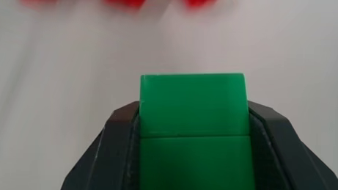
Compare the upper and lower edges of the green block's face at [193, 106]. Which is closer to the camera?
the lower edge
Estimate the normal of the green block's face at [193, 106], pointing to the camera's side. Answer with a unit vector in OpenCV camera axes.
[-0.04, -0.31, -0.95]
